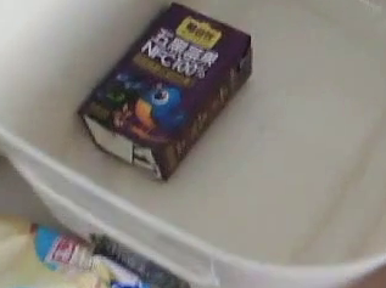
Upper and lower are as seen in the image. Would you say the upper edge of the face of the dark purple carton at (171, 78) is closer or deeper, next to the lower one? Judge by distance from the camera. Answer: Deeper
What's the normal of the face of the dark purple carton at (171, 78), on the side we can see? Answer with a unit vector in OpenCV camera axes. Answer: (0.00, -0.51, -0.86)
